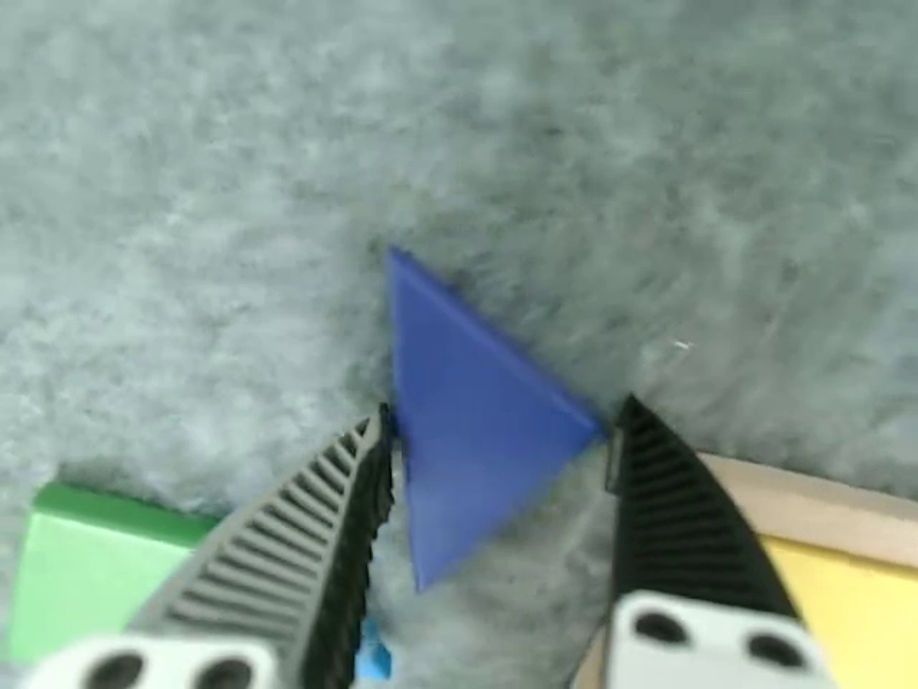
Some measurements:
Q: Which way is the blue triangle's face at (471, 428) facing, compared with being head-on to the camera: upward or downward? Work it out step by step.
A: Normal (right, down, forward): [-0.01, 0.37, -0.93]
Result: Down
